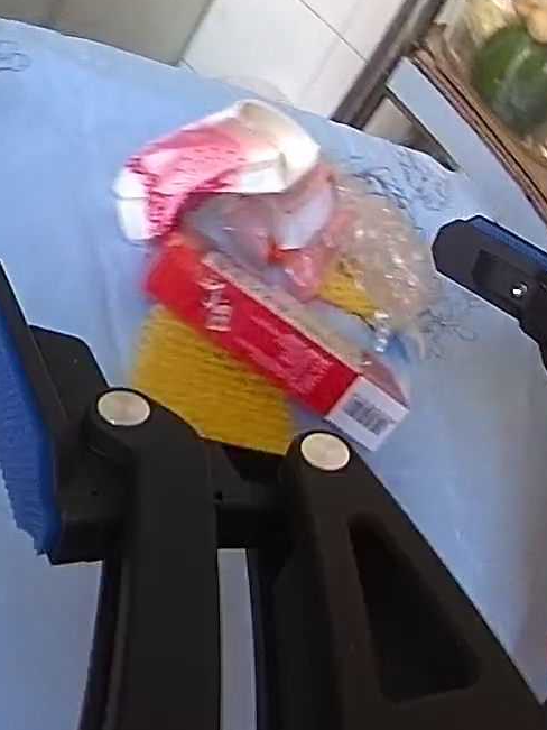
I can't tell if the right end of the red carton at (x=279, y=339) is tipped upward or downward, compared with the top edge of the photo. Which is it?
Downward
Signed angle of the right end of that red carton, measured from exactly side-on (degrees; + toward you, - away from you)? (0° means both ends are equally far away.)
-23
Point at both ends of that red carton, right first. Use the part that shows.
(x=400, y=424) and (x=155, y=254)
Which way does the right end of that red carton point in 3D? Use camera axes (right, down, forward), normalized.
x=0.77, y=0.52, z=0.38
